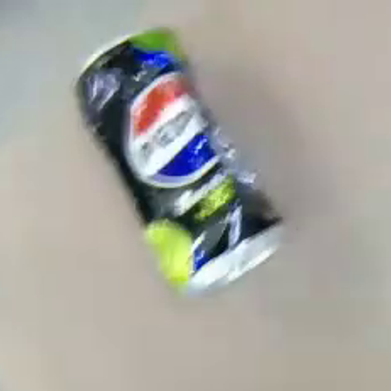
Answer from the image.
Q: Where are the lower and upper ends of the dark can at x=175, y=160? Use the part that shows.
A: x=240, y=276 and x=112, y=43
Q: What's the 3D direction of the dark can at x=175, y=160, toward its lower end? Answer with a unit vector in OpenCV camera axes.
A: [0.48, 0.84, -0.26]
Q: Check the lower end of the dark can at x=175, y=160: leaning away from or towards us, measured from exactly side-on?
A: Towards.
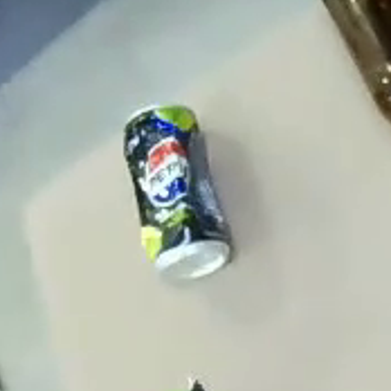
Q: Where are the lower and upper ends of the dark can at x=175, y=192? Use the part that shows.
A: x=195, y=278 and x=156, y=105
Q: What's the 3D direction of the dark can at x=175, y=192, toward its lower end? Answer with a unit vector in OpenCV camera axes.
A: [0.21, 0.88, -0.43]
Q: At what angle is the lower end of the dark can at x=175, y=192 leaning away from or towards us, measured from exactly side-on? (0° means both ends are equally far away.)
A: Towards by 26 degrees.
